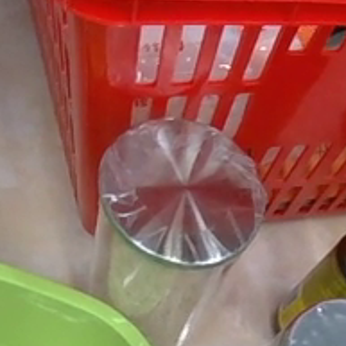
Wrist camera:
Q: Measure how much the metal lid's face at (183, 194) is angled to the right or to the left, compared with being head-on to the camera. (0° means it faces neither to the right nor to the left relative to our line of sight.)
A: Right by 13 deg.
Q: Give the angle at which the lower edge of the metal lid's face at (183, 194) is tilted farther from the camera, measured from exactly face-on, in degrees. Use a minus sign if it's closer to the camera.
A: -29
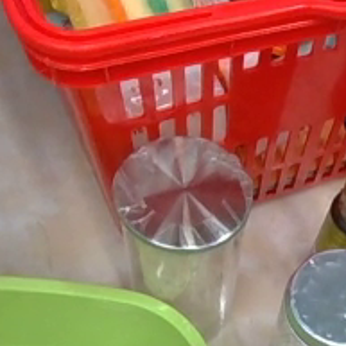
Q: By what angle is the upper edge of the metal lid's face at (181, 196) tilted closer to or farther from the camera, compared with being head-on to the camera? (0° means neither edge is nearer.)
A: Farther by 29 deg.
